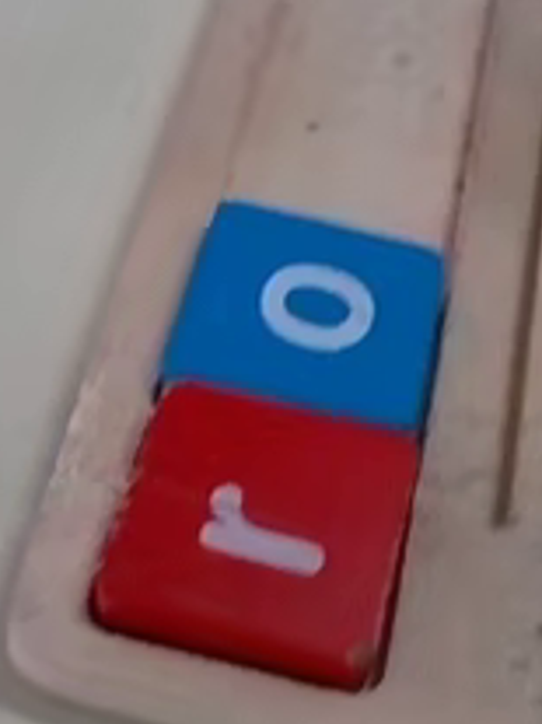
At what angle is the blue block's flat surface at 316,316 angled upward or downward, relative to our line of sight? Upward by 42°.
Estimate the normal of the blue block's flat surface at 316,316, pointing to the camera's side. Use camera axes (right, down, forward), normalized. [0.12, -0.63, -0.76]
